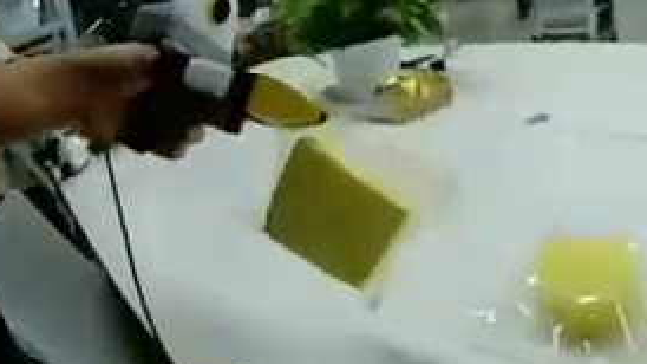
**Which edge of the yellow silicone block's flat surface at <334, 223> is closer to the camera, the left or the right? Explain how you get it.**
Normal (right, down, forward): (-0.39, 0.16, -0.91)
Result: The right edge

